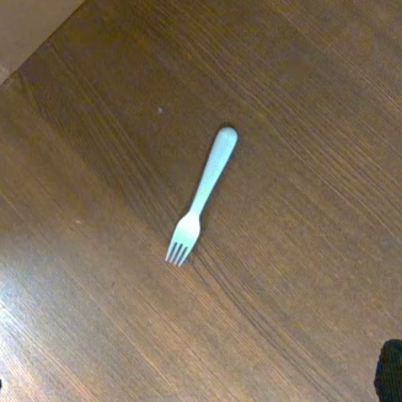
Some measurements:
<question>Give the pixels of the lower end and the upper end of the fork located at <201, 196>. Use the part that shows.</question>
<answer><173, 264> and <230, 127></answer>
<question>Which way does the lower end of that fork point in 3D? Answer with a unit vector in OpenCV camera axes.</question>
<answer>[-0.38, 0.92, -0.11]</answer>
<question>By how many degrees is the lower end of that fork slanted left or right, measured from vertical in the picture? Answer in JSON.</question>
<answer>{"direction": "left", "degrees": 23}</answer>
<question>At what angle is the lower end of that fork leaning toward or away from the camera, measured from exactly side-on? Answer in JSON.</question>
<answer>{"direction": "toward", "degrees": 7}</answer>
